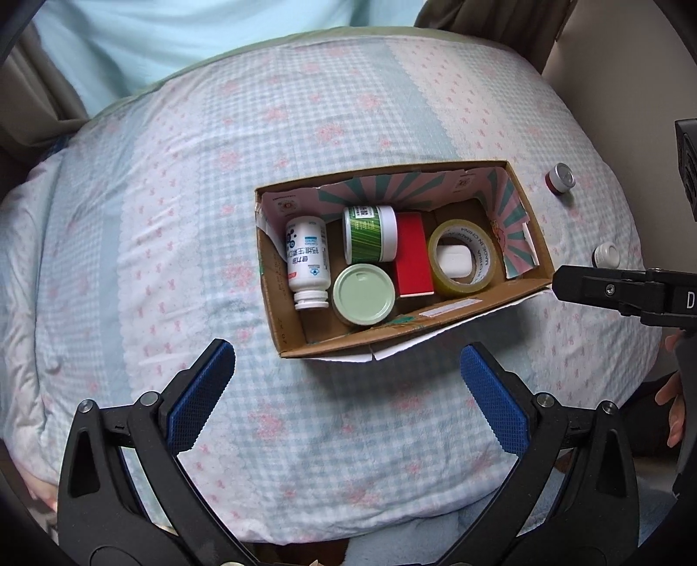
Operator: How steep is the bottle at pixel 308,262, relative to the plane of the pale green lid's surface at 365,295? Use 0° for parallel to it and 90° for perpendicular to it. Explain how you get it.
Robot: Ends: upper 306,216; lower 311,309
Axis, lower to upper (right, down, forward): (-0.08, -0.99, 0.13)
Other normal: (0.08, -0.24, -0.97)
Result: 6°.
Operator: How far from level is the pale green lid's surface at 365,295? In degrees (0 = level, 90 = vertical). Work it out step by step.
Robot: Normal (right, down, forward): (0.08, -0.24, -0.97)
Up: (0.02, -0.19, -0.98)
Result: 4°.
